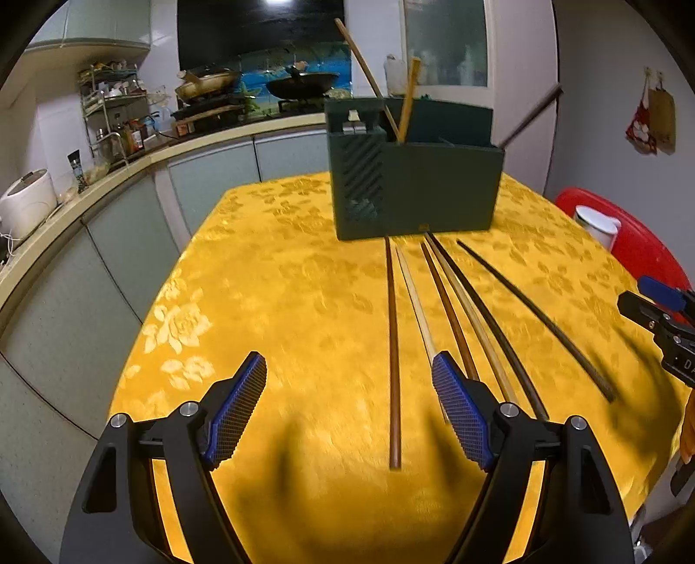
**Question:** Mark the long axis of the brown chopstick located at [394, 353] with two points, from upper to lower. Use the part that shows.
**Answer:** [387, 236] and [395, 469]

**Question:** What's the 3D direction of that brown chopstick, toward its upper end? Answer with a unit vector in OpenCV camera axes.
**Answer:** (0.08, -0.64, 0.76)

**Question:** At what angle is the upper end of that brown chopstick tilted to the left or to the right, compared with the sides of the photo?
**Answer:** 2° left

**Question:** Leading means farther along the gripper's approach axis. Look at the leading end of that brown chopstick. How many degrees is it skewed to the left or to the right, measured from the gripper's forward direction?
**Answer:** 6° right

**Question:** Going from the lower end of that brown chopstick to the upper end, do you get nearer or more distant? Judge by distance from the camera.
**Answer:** more distant

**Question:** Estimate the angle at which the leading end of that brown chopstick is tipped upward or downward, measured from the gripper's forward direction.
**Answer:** 26° up

